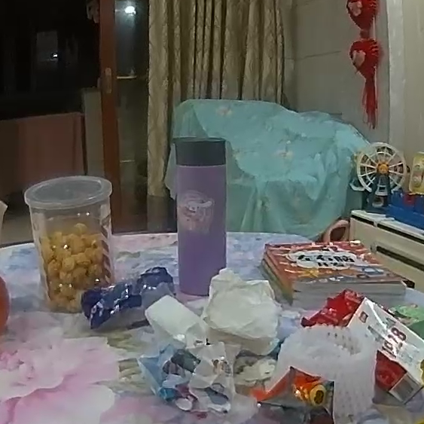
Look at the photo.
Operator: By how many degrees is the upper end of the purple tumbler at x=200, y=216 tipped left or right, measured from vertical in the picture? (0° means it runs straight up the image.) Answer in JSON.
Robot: {"direction": "right", "degrees": 1}
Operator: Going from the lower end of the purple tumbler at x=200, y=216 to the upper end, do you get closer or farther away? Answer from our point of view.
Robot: Closer.
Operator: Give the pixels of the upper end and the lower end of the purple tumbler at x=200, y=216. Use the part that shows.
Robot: x=201, y=137 and x=199, y=295
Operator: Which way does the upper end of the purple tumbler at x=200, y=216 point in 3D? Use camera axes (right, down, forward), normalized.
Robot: (0.02, -0.98, -0.19)
